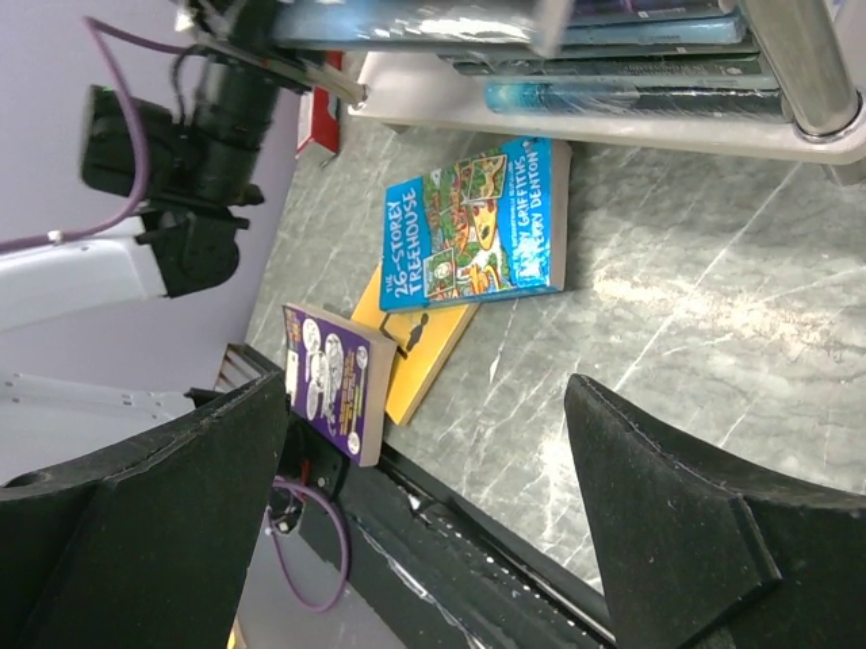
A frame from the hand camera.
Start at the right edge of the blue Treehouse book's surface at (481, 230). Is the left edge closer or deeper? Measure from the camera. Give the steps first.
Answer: Normal (right, down, forward): x=-0.69, y=-0.16, z=-0.70
Result: deeper
